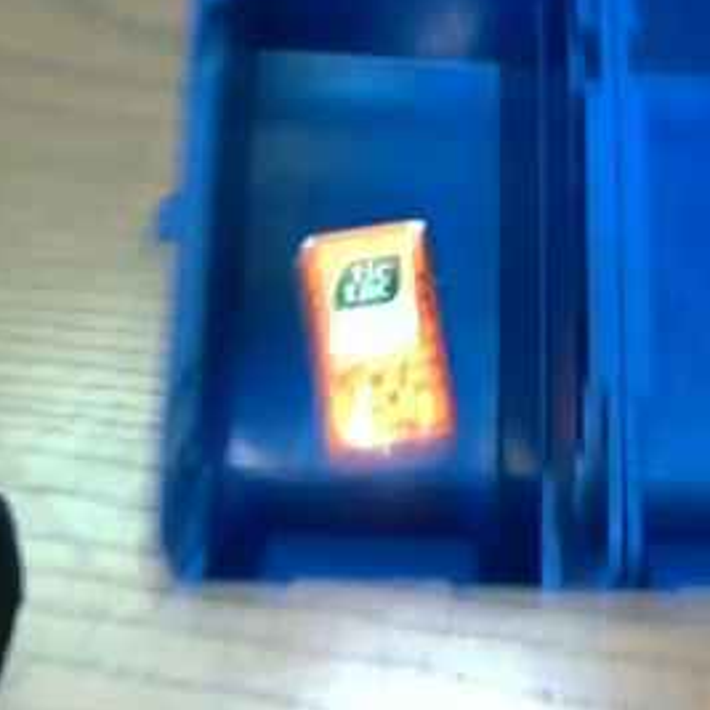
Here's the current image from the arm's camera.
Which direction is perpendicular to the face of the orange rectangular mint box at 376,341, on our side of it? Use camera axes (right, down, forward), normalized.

[0.05, -0.05, -1.00]

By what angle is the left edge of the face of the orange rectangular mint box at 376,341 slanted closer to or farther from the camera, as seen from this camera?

Closer by 4 deg.

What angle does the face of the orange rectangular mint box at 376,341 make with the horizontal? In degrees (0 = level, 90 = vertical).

3 deg.

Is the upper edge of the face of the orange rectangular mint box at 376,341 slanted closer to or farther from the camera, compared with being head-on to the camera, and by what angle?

Farther by 4 deg.

